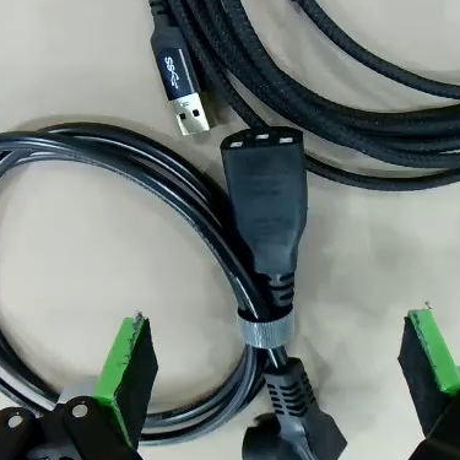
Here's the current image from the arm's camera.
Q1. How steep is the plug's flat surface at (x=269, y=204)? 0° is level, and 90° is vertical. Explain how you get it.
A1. Normal (right, down, forward): (-0.14, 0.49, -0.86)
Up: (-0.15, 0.41, -0.90)
Result: 5 degrees.

